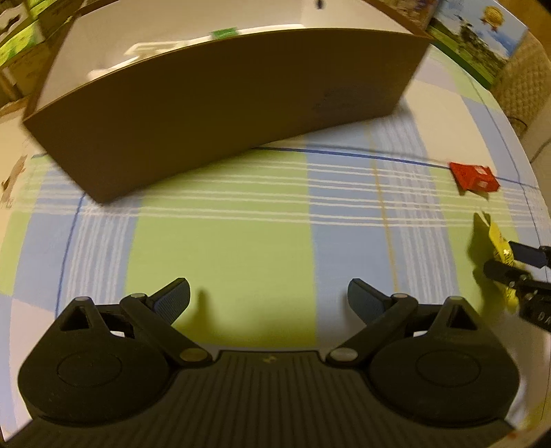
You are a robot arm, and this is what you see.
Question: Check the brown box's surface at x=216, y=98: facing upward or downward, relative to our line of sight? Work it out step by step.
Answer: Normal (right, down, forward): [0.40, 0.87, -0.29]
Result: downward

